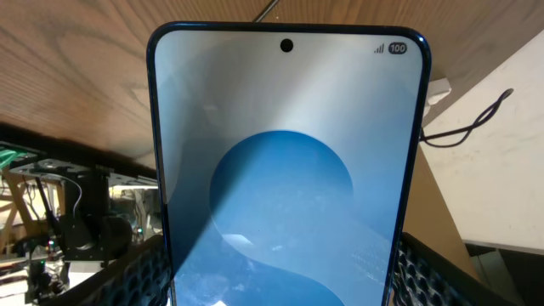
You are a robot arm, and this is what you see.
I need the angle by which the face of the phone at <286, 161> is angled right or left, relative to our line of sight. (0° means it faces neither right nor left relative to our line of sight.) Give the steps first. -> Normal (right, down, forward): (-0.06, 0.26, -0.96)
Result: 0°
